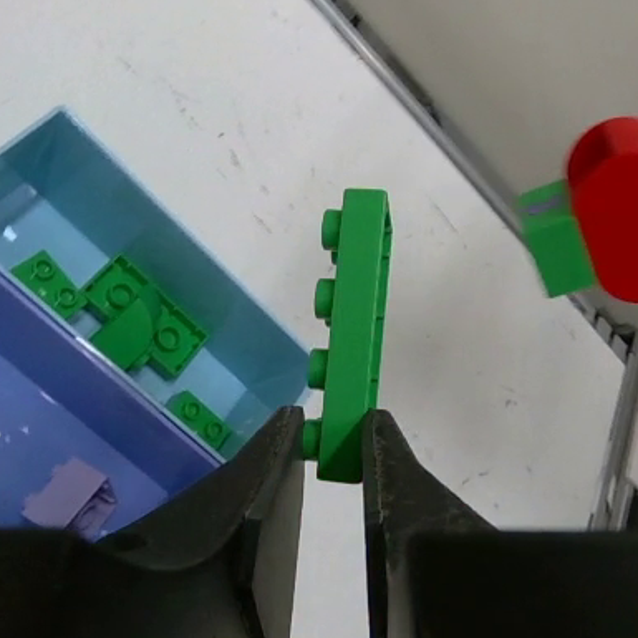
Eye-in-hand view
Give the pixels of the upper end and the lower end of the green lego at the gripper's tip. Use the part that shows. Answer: (x=370, y=189) and (x=334, y=481)
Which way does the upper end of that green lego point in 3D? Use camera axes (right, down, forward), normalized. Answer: [0.13, -0.98, 0.15]
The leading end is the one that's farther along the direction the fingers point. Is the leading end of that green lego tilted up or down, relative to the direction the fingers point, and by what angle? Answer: 33 degrees up.
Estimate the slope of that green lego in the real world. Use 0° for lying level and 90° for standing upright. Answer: 13 degrees.
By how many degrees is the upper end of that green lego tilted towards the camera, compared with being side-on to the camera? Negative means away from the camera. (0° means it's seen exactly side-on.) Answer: -8
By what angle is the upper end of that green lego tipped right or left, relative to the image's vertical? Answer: 7 degrees right.
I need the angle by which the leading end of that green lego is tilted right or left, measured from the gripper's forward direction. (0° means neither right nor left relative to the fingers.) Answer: 8 degrees right.
